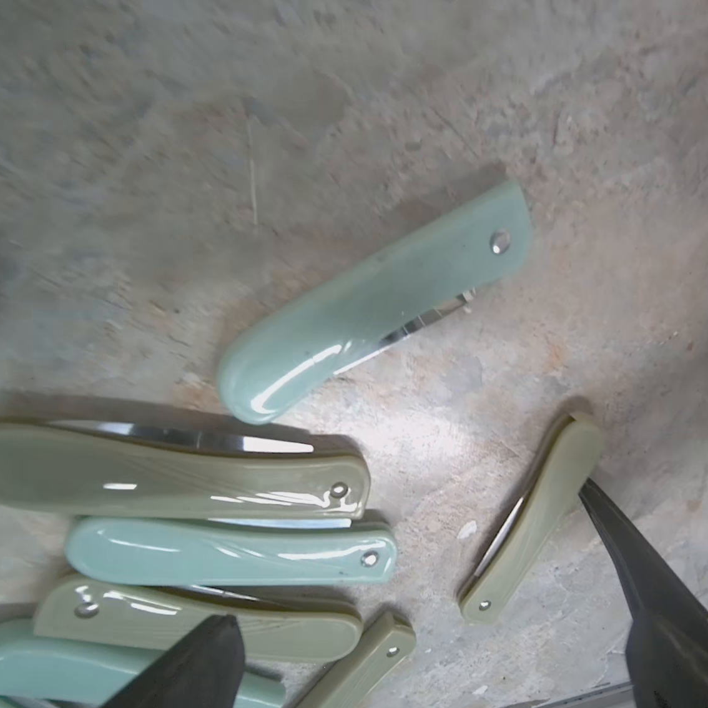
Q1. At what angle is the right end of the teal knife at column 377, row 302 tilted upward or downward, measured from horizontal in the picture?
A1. Upward by 31 degrees.

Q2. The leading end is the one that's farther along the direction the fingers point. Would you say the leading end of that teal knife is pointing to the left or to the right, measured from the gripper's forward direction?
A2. To the right.

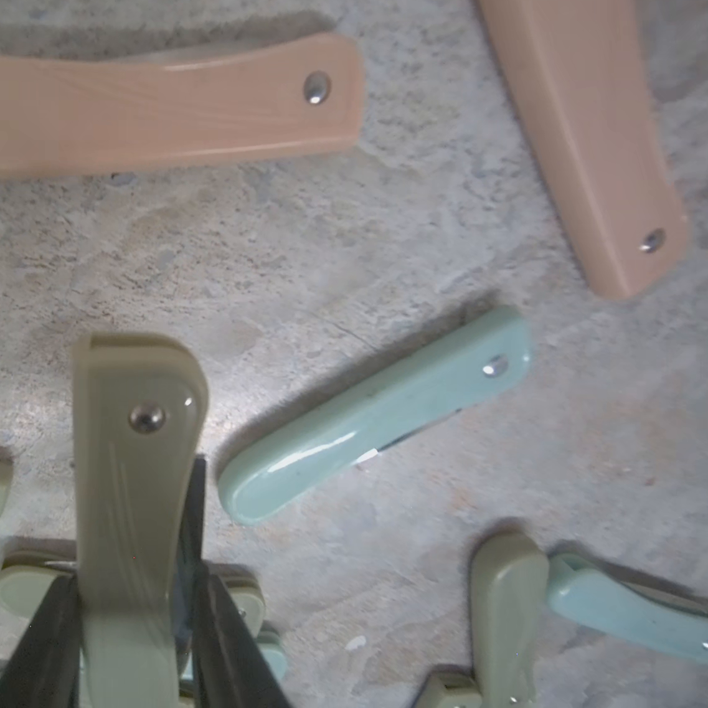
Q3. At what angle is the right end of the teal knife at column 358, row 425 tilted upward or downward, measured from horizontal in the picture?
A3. Upward by 28 degrees.

